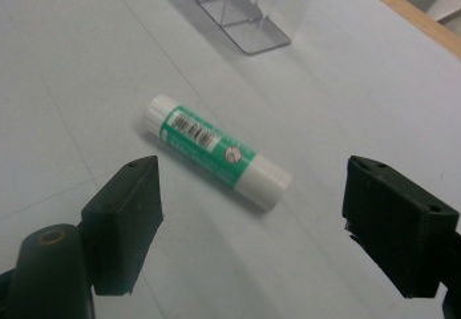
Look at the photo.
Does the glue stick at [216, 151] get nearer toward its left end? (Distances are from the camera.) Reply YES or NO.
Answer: NO
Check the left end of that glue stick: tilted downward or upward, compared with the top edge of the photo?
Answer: Up
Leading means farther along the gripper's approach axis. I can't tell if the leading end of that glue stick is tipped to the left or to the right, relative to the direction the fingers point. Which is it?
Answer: Left
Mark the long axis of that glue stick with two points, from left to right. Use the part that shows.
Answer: [148, 105] and [282, 195]
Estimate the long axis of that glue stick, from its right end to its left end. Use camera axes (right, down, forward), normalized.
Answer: x=-0.82, y=-0.55, z=0.12
